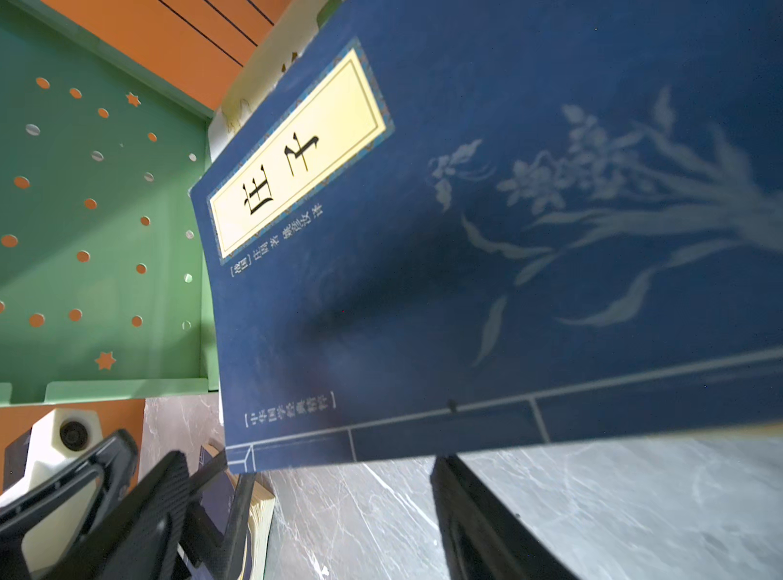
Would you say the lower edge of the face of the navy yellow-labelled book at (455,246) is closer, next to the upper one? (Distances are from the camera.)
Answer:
Yes
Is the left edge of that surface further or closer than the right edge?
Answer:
Further
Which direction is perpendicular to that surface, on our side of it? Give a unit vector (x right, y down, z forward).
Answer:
[-0.45, -0.07, -0.89]
